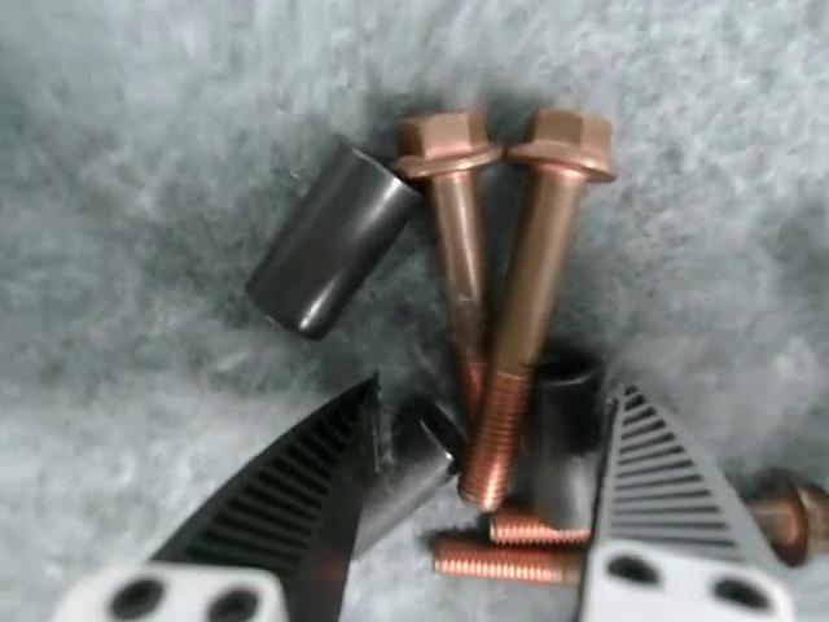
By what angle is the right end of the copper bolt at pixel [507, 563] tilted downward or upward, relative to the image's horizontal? 4° downward
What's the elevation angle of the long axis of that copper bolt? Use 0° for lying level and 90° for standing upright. 4°
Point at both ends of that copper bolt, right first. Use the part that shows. [584, 568] and [433, 557]
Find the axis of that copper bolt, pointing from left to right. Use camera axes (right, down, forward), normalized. (1.00, 0.03, -0.09)
